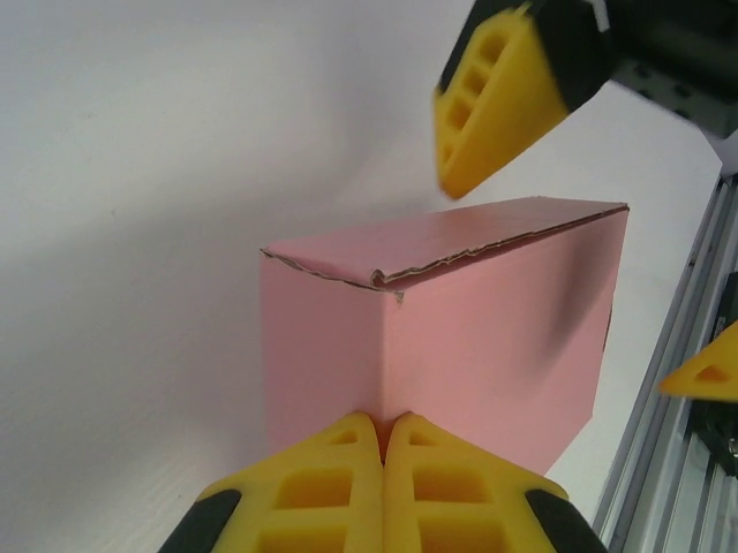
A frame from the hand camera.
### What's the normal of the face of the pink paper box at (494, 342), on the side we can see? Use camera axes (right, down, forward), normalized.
(0.70, 0.21, -0.68)

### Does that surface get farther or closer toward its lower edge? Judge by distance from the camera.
farther

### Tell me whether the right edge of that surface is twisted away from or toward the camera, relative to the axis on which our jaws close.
away from the camera

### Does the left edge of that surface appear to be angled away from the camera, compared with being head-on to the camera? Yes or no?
no

